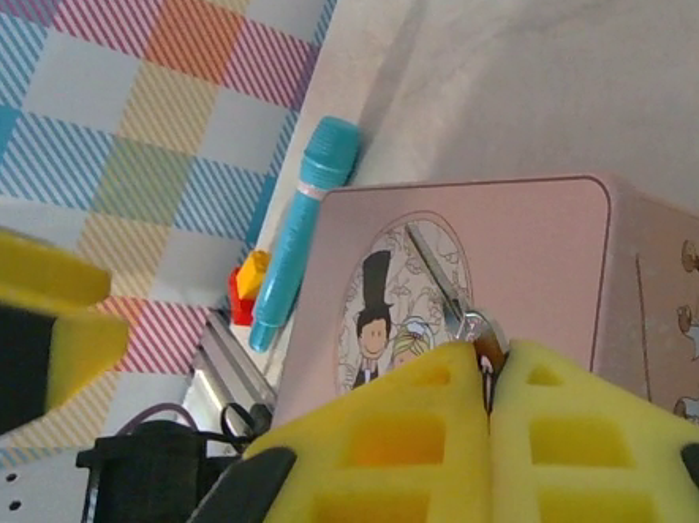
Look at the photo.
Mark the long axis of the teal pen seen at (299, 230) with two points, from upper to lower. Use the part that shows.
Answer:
(340, 119) and (255, 351)
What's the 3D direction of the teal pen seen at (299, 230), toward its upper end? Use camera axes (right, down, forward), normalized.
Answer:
x=0.32, y=-0.87, z=-0.38
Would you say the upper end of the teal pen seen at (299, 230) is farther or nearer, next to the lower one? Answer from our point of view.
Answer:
nearer
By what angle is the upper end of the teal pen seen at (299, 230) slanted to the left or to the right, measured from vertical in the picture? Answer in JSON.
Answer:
{"direction": "right", "degrees": 20}
